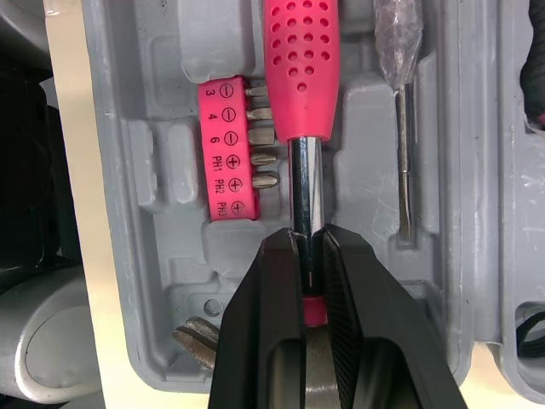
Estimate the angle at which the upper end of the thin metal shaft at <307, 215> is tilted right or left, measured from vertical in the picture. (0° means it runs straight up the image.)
3 degrees left

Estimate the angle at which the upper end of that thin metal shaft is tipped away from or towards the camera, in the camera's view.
3 degrees towards the camera

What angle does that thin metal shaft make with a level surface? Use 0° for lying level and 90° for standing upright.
4 degrees

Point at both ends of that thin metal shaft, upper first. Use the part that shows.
<303, 137> and <312, 294>

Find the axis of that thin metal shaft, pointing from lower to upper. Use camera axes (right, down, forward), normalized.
[-0.06, -1.00, 0.00]

